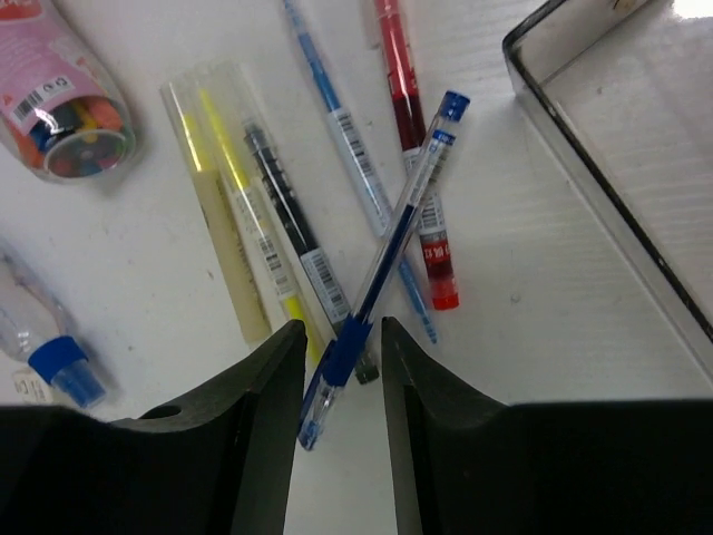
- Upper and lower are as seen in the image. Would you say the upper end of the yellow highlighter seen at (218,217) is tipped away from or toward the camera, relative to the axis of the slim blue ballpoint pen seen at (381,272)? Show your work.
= Ends: upper (171,79); lower (261,341)
Axis, lower to upper (right, down, forward): [-0.31, -0.95, -0.07]
Other ends: upper (462,95); lower (300,446)
Other axis, lower to upper: [0.38, -0.88, -0.29]
Result: away from the camera
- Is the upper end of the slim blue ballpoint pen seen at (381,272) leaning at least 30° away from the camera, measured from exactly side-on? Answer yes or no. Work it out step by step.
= Ends: upper (462,95); lower (300,446)
Axis, lower to upper (right, down, forward): [0.38, -0.88, -0.29]
Result: no
